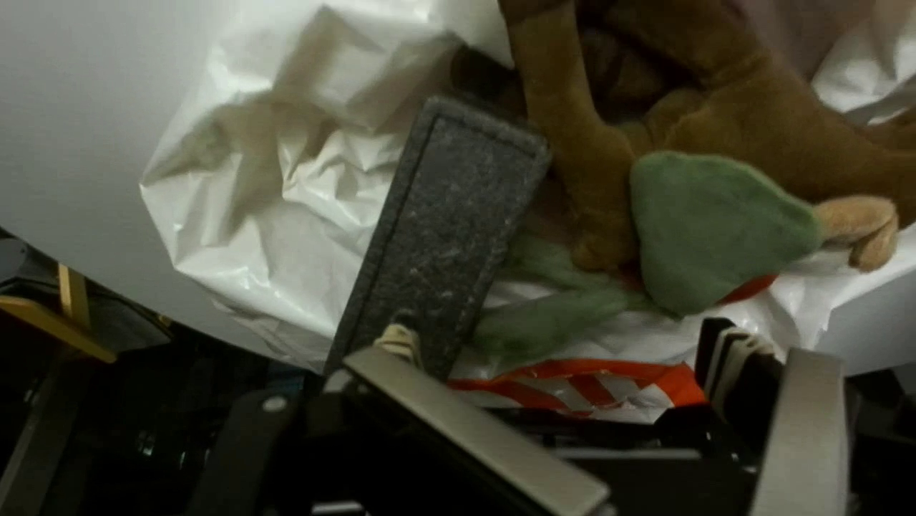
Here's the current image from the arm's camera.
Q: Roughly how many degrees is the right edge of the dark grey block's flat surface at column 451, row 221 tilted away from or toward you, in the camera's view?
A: 4 deg toward
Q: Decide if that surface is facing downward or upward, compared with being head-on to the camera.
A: down
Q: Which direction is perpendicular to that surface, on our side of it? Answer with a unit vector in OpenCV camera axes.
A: [-0.06, 0.32, -0.95]
